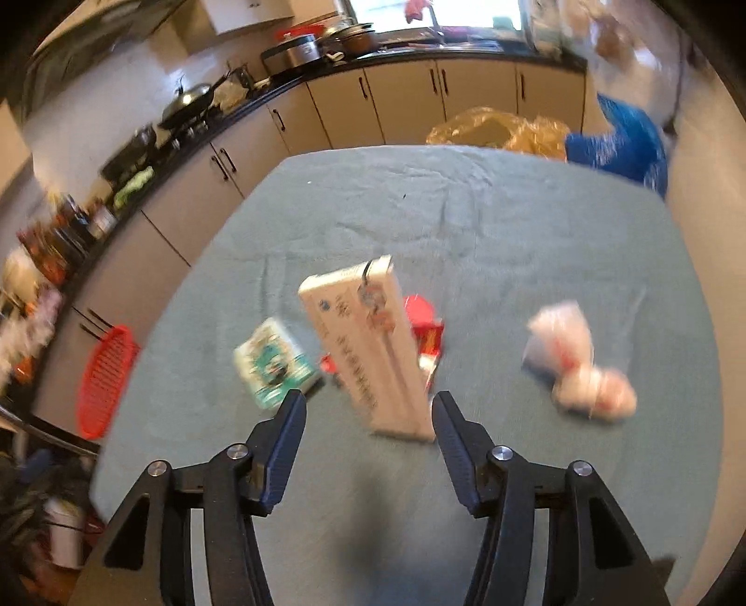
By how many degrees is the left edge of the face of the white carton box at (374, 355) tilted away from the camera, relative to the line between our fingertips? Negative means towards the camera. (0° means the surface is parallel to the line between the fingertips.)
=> 18
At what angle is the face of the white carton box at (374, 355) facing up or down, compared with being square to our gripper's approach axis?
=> 18° down
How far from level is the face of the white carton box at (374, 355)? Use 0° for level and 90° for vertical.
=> 62°
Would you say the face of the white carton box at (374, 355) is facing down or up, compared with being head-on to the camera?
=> Down
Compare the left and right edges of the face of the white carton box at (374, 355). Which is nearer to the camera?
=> Right
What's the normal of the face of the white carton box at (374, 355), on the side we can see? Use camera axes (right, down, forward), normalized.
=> (-0.29, 0.46, -0.84)
